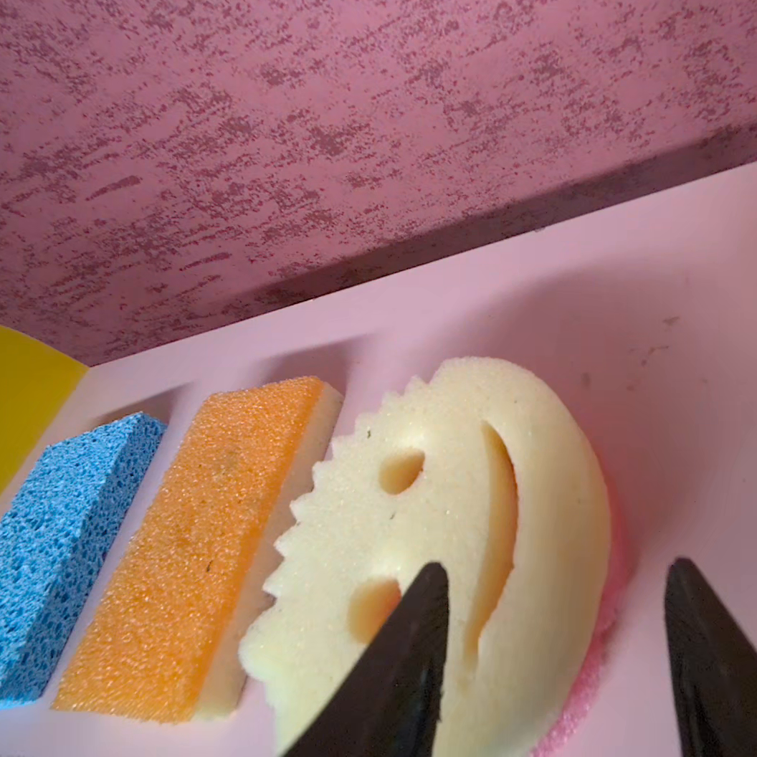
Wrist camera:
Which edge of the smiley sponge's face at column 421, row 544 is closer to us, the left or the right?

Right.

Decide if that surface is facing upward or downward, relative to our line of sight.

Up.

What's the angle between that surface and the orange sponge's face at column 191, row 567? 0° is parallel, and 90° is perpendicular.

1°.

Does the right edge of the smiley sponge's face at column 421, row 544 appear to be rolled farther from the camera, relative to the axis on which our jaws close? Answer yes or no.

No.

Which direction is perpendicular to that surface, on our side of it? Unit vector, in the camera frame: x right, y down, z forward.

x=-0.60, y=-0.51, z=-0.61

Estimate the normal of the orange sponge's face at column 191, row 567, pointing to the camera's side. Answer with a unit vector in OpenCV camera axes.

x=-0.59, y=-0.51, z=-0.63

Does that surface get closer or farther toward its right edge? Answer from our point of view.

Closer.

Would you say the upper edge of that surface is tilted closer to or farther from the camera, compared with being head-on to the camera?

Farther.

